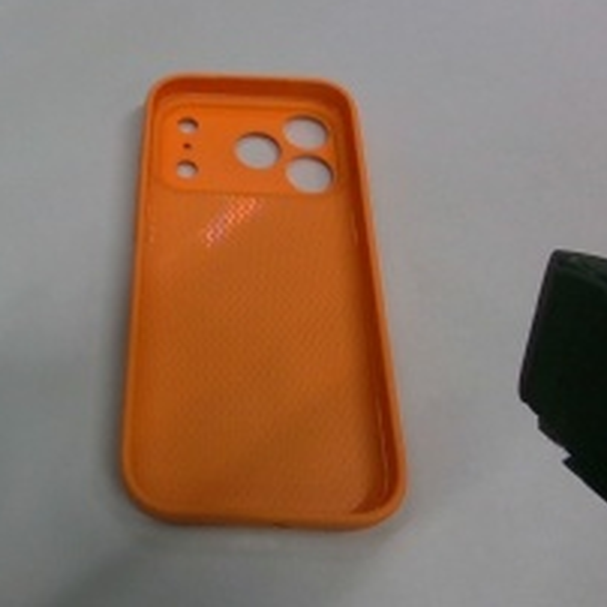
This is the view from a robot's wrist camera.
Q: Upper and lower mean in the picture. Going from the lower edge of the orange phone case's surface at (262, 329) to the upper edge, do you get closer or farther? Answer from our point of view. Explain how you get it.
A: Normal (right, down, forward): (0.23, -0.45, -0.87)
Result: Farther.
